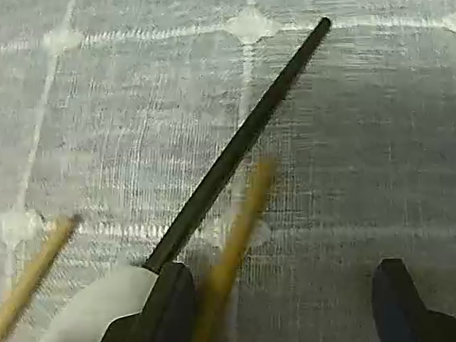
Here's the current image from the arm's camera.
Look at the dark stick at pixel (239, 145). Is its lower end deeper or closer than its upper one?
closer
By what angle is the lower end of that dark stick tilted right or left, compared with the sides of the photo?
left by 35°
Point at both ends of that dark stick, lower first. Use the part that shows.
(152, 273) and (329, 18)
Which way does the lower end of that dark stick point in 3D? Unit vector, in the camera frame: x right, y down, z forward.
[-0.56, 0.81, -0.20]
